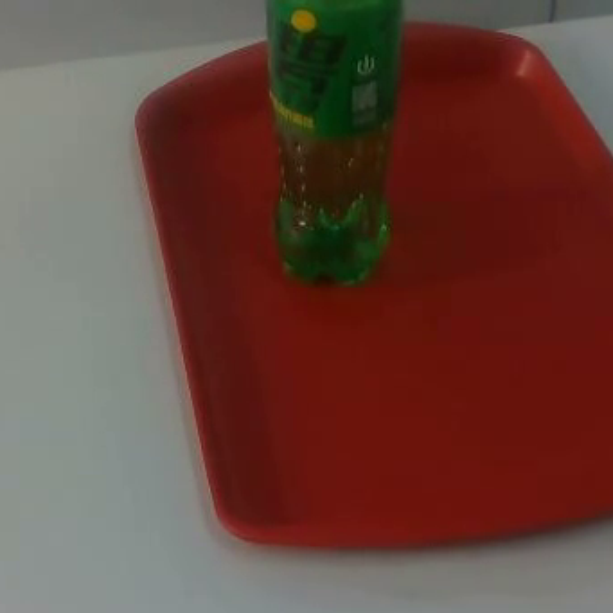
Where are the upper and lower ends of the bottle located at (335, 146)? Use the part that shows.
(338, 0) and (332, 282)
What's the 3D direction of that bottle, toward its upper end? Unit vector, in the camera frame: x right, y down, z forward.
(-0.01, -0.65, -0.76)
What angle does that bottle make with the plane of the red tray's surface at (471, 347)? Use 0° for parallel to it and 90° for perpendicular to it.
84°.
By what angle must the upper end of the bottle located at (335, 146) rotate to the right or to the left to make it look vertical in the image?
Turn it 1° to the left.
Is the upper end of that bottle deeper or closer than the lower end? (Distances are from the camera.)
Closer.
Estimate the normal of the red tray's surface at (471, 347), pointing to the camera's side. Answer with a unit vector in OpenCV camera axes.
(-0.01, -0.73, -0.68)
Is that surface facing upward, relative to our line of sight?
Yes.
